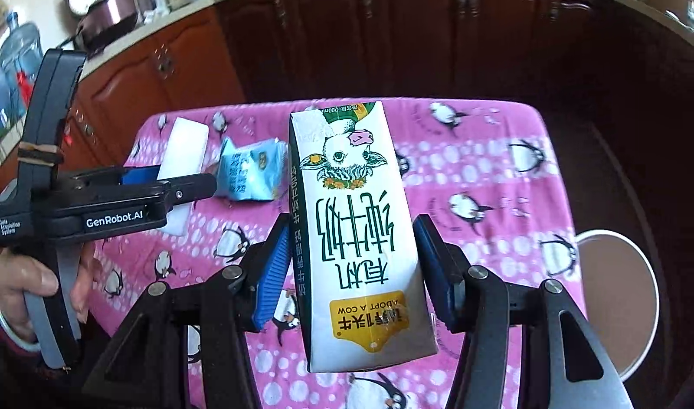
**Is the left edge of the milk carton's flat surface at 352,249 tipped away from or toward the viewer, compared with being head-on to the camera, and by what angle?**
Away by 2°.

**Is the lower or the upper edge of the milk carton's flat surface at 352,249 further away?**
Upper.

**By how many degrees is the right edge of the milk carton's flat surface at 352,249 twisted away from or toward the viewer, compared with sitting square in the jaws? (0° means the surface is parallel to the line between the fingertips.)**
Toward by 2°.

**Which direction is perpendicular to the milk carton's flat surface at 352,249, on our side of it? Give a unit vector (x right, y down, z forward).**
(-0.05, -0.33, -0.94)

